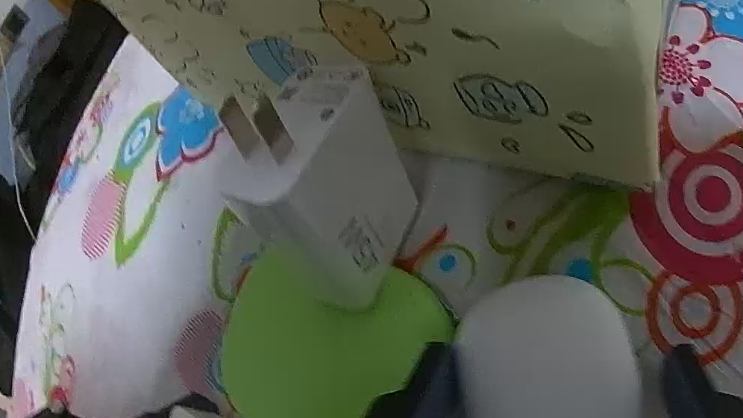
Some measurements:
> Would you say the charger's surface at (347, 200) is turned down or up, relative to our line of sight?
down
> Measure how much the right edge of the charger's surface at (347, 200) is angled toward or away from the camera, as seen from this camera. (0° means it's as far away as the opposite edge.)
away by 53 deg
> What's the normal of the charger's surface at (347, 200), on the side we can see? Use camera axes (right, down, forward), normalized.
(0.81, 0.22, -0.55)
